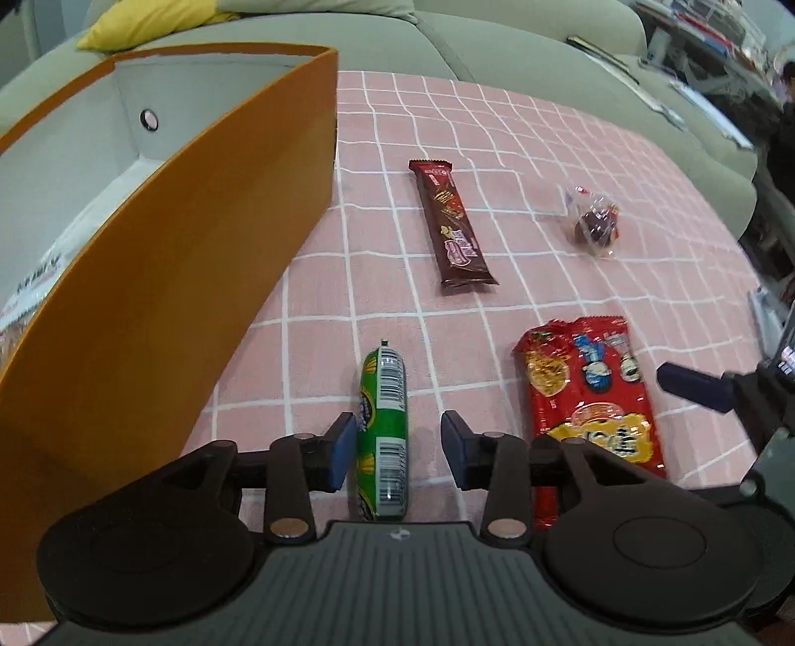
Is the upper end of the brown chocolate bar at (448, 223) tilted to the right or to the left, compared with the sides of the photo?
to the left
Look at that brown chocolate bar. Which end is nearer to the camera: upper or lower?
the lower end
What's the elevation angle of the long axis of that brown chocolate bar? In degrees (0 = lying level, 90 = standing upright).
1 deg
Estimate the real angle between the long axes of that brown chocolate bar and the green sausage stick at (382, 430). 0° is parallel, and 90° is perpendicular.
8 deg
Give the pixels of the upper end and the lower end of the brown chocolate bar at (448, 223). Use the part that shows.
(426, 154) and (468, 292)
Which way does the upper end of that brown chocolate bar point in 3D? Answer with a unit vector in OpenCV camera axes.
x=-0.13, y=-0.86, z=0.49
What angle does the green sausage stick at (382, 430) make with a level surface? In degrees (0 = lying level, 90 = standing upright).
4 deg
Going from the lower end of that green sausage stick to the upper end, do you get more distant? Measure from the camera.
yes
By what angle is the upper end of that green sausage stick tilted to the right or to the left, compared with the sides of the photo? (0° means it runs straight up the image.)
0 deg
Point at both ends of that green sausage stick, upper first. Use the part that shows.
(383, 339) and (383, 521)
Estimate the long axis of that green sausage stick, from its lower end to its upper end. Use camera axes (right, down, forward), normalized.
x=-0.02, y=-0.82, z=0.58
